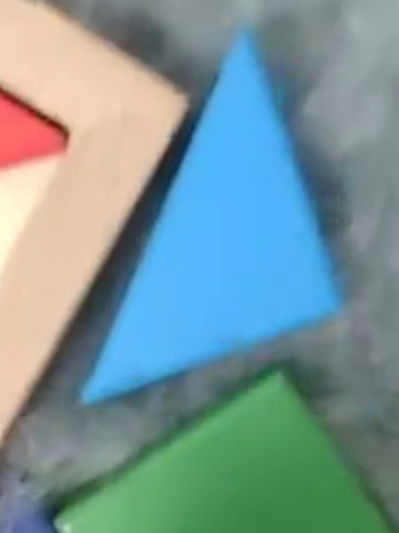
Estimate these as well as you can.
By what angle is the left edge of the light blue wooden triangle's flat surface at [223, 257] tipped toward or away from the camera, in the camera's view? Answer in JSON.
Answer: {"direction": "away", "degrees": 3}
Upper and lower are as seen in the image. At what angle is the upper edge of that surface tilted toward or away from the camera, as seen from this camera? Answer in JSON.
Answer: {"direction": "toward", "degrees": 6}
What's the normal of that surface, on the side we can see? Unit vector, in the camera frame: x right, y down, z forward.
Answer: x=-0.08, y=0.11, z=-0.99
